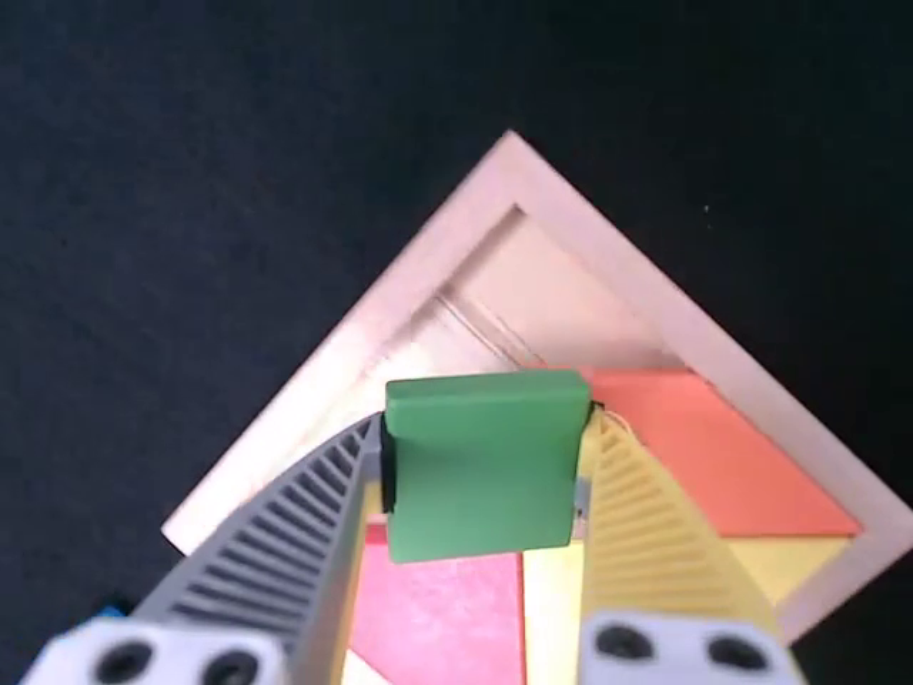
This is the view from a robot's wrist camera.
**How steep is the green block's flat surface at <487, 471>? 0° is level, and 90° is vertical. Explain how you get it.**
Normal (right, down, forward): x=0.07, y=0.39, z=-0.92
Up: x=-0.03, y=0.25, z=-0.97
Result: 10 degrees

